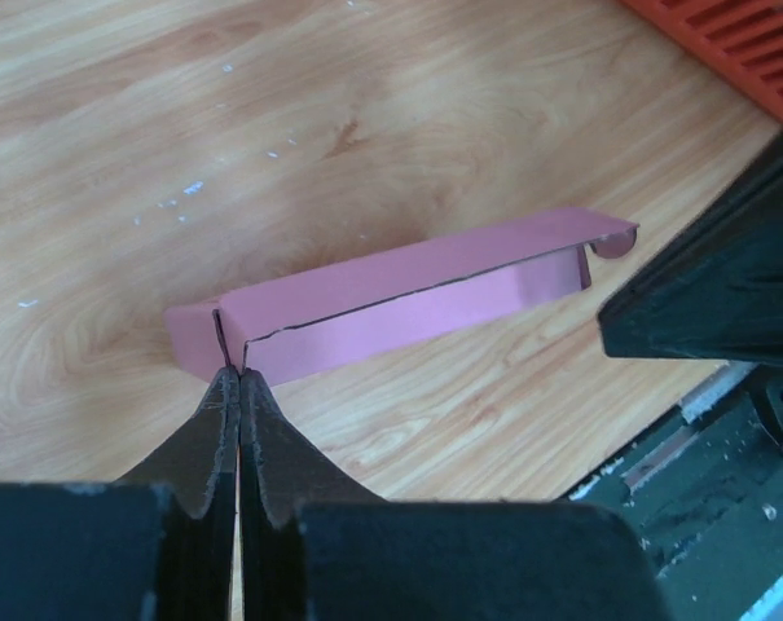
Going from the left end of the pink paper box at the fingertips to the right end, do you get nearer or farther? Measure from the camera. farther
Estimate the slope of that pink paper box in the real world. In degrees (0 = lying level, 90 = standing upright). 0°
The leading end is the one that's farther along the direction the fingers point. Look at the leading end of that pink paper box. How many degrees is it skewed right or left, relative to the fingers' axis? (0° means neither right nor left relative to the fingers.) 69° right
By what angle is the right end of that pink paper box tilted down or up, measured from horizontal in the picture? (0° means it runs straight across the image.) 15° up
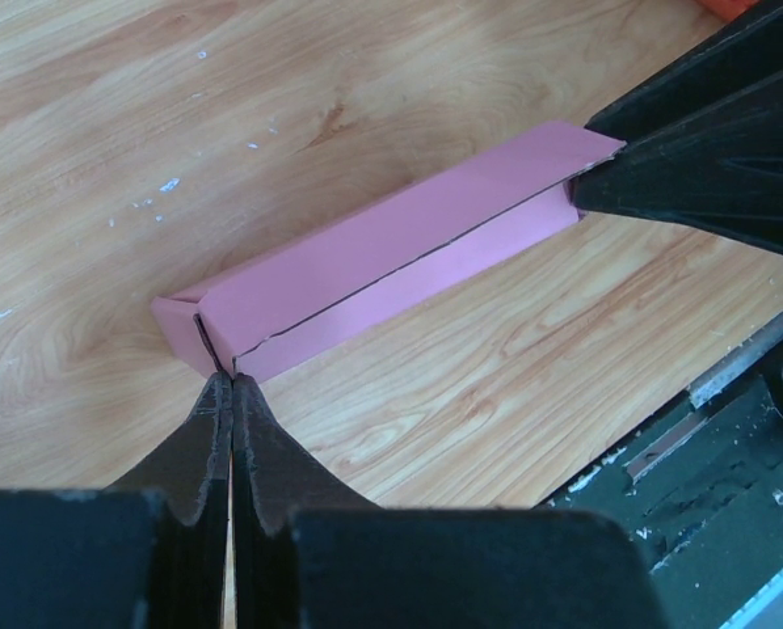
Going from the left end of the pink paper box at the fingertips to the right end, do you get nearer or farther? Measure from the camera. farther
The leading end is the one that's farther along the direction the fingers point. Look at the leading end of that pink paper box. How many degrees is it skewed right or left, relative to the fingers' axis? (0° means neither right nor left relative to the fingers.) 62° right
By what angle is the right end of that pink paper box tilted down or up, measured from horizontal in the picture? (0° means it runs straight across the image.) 26° up
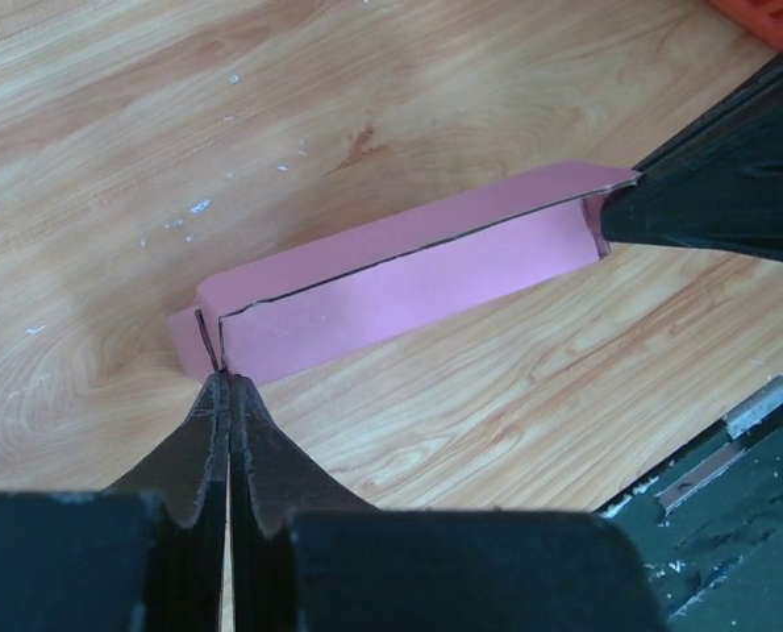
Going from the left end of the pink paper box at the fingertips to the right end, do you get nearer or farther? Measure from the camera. farther
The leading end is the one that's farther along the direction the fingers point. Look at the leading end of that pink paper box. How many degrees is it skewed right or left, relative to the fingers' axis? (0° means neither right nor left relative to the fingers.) 69° right
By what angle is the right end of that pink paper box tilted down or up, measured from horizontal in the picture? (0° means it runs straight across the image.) 20° up
